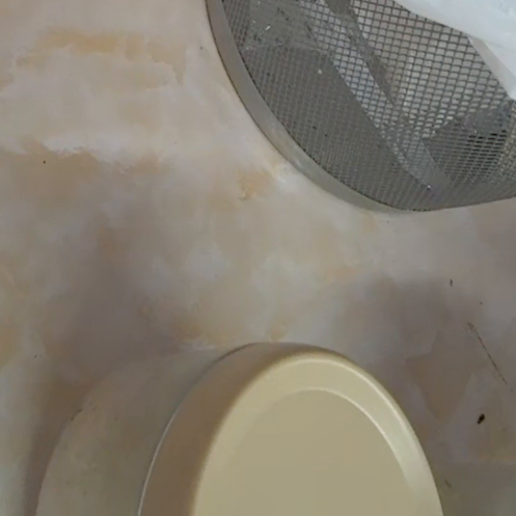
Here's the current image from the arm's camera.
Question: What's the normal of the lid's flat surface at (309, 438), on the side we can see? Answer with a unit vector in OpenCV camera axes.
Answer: [0.56, -0.08, -0.82]

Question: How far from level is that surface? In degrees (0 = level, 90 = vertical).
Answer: 2°.

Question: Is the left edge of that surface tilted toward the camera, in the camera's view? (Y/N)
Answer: Y

